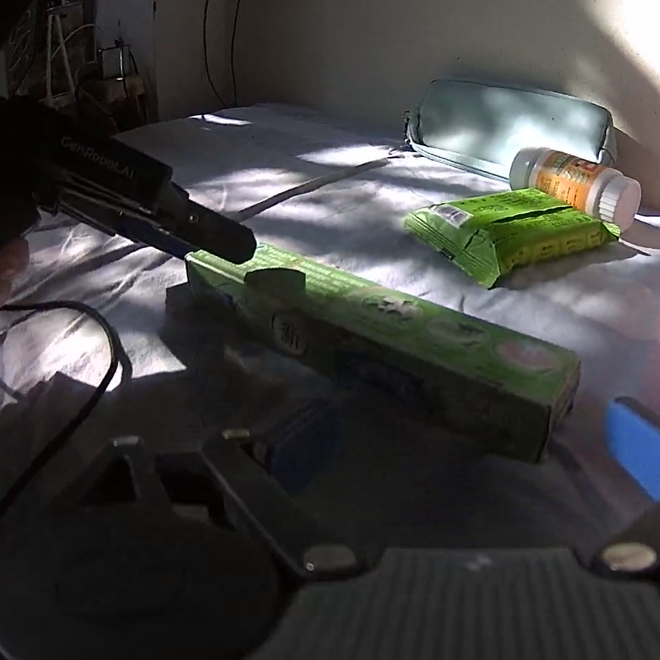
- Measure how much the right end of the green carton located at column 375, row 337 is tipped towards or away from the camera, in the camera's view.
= 40 degrees towards the camera.
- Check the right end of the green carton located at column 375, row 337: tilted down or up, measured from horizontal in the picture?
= Down.
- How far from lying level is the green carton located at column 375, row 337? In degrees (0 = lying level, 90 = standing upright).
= 4 degrees.
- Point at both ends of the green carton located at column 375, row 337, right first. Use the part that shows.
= column 568, row 412 and column 187, row 254
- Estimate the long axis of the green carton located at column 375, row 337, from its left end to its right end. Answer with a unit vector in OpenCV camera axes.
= [0.72, 0.31, -0.62]
